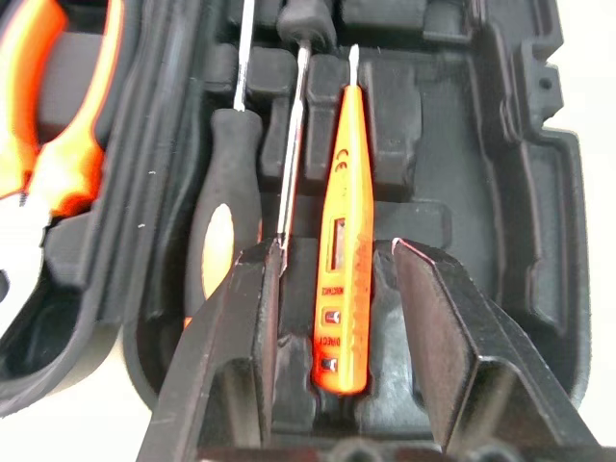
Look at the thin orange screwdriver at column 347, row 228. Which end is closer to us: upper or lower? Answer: the lower end
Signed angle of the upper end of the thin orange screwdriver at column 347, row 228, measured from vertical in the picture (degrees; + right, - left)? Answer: 3
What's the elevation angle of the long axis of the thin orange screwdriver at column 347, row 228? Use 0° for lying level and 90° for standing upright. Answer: 2°
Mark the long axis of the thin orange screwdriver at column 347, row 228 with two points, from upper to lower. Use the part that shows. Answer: column 356, row 59 and column 337, row 394
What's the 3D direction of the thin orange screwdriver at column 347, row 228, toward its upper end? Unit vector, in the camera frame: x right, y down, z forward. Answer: x=0.08, y=-0.95, z=0.31
